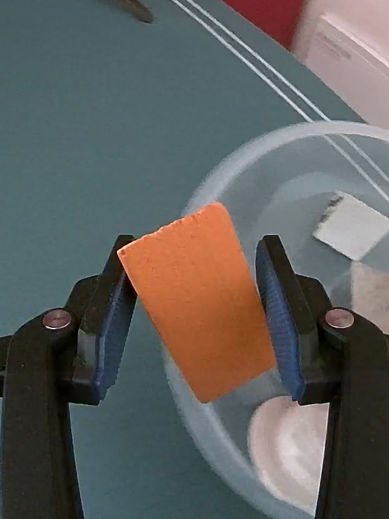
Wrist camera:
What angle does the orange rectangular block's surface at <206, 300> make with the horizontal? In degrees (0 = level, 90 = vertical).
39 deg

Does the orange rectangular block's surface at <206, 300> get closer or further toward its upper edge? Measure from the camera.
closer

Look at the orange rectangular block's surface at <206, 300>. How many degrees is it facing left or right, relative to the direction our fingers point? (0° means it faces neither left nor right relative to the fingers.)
right by 12 deg

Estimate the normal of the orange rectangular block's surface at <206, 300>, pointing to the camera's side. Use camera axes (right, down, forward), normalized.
(0.20, 0.26, -0.94)

